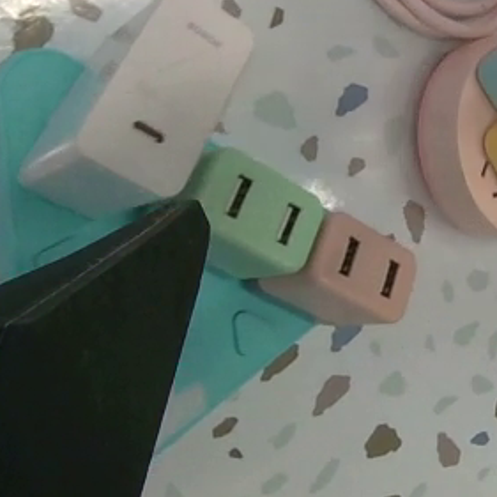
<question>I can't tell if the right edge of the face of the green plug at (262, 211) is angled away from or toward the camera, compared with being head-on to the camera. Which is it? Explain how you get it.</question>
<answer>Normal (right, down, forward): (0.49, -0.04, -0.87)
Result: away</answer>
